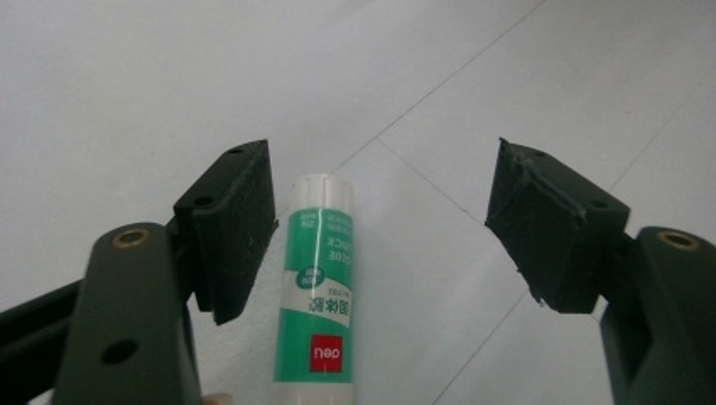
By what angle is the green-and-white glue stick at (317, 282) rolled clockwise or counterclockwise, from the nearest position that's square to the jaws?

0 degrees

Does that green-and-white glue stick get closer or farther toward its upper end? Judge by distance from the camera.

Farther

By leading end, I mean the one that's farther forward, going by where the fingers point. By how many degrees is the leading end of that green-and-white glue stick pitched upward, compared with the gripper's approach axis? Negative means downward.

46

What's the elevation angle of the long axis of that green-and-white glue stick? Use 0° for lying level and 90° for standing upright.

0 degrees

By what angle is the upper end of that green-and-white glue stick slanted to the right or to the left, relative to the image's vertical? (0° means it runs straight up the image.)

3 degrees to the right

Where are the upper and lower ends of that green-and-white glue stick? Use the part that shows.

(322, 174) and (311, 404)

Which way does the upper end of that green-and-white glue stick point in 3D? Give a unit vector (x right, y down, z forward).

(0.00, -0.89, 0.45)

